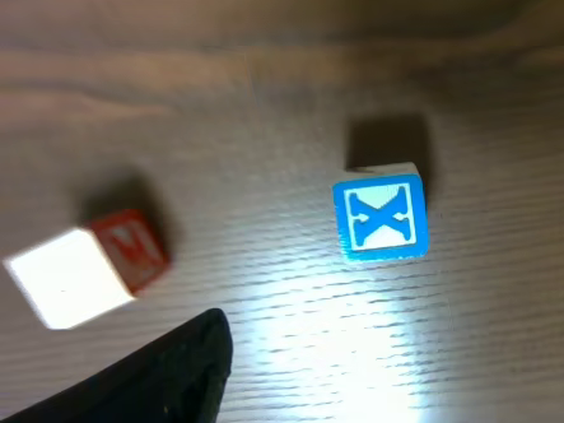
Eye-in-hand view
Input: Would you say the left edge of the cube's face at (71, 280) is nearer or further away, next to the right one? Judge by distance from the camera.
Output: Further away
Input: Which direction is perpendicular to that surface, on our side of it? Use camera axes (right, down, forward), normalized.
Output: (-0.21, 0.24, -0.95)
